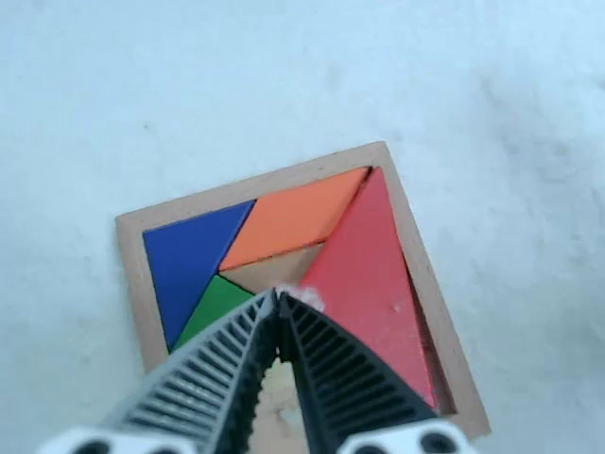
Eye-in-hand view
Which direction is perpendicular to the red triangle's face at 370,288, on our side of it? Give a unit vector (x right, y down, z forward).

[0.05, -0.18, -0.98]

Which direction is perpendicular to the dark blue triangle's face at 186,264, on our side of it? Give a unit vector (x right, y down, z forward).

[0.02, -0.18, -0.98]

